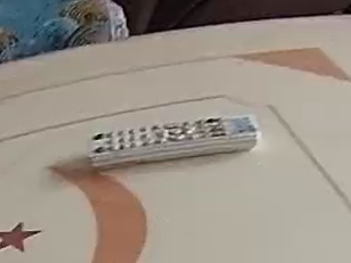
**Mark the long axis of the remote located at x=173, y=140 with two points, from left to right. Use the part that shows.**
x=87, y=153 and x=259, y=130

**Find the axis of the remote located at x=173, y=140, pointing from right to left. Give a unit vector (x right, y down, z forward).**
x=-0.99, y=0.12, z=-0.08

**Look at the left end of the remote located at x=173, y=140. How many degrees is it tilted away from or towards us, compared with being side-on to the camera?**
Towards us by 4 degrees.

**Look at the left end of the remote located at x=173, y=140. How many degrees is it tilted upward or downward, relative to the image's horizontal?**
Downward by 7 degrees.

